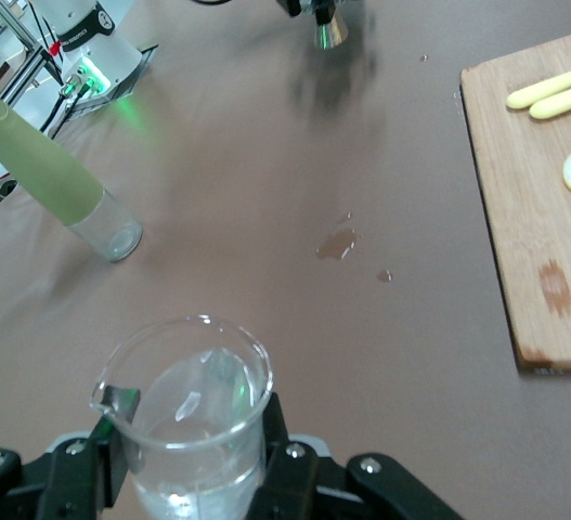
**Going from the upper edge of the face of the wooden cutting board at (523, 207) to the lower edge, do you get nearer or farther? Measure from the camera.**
nearer

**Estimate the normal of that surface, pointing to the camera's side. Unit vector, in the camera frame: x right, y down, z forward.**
(-0.39, -0.55, -0.74)

